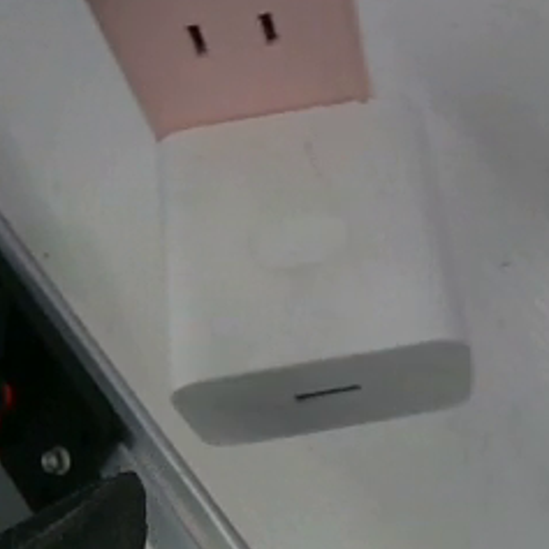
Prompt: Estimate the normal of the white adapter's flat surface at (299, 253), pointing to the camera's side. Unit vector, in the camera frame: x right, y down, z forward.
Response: [-0.20, -0.45, -0.87]

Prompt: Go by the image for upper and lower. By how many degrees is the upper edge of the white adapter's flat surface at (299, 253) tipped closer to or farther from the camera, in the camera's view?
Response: farther from the camera by 28 degrees

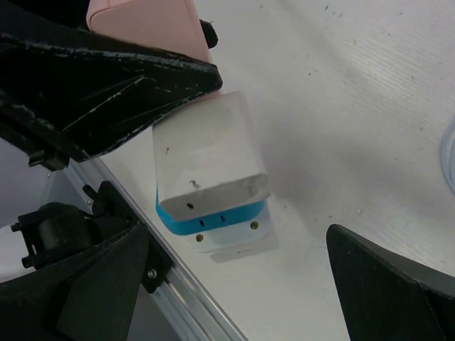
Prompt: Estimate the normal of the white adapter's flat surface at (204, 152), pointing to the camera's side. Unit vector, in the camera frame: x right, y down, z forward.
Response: [-0.24, -0.44, -0.87]

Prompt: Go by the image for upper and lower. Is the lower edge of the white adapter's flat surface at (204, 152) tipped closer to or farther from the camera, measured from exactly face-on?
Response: closer to the camera

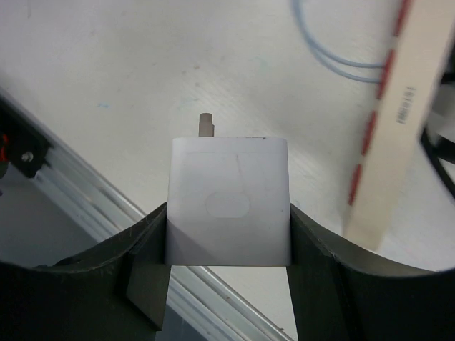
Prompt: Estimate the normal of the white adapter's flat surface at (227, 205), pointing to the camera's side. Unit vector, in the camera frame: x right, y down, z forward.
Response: [-0.04, -0.17, -0.98]

